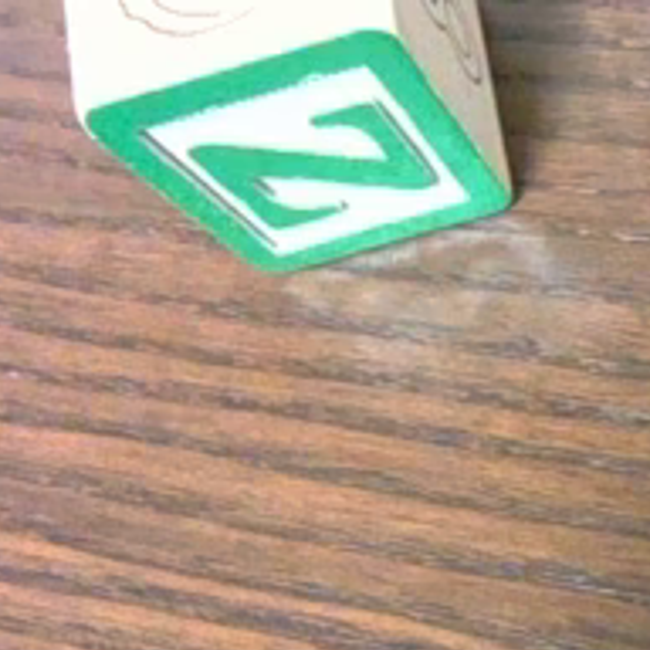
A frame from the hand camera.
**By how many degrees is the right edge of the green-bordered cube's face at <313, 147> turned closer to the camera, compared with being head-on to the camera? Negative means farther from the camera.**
-6

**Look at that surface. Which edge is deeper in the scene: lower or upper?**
the lower edge

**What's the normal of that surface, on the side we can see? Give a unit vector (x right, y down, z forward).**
(0.09, 0.88, -0.47)

